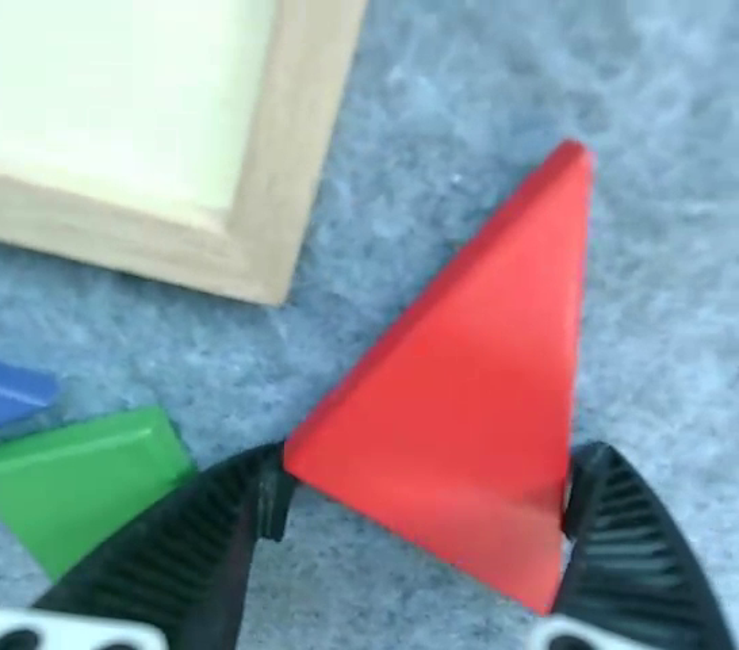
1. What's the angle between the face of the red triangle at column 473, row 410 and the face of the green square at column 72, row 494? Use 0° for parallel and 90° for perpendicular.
3 degrees.
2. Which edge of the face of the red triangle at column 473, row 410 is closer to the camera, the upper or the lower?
The upper edge.
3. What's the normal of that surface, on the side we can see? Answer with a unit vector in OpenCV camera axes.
x=0.04, y=0.48, z=-0.88
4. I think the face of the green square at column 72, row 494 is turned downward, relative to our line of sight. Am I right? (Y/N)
Y
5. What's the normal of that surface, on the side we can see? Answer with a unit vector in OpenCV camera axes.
x=0.09, y=0.51, z=-0.86
